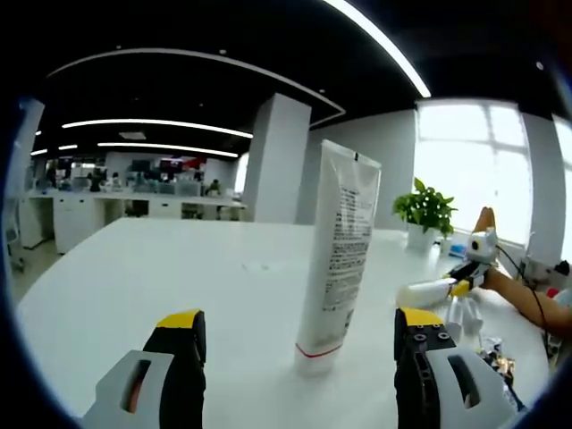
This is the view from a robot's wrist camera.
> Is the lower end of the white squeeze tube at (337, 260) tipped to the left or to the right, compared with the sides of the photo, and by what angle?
left by 9°
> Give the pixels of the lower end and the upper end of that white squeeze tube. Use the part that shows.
(312, 375) and (350, 142)
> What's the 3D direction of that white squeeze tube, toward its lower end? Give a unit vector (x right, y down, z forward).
(-0.11, 0.99, 0.03)
